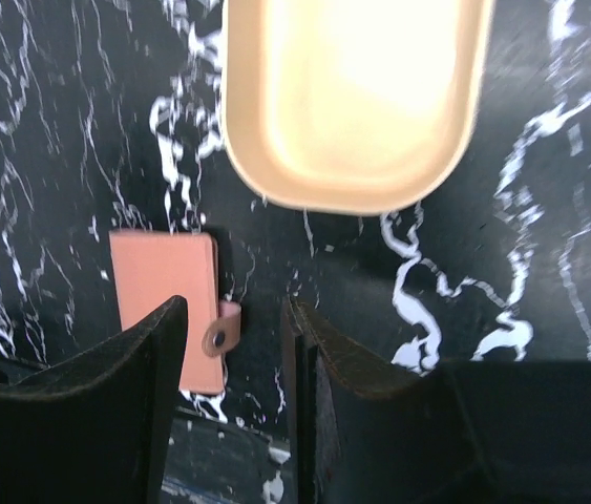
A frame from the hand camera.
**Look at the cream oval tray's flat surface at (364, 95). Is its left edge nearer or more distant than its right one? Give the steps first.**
Normal (right, down, forward): x=-0.31, y=0.23, z=-0.92
Result: more distant

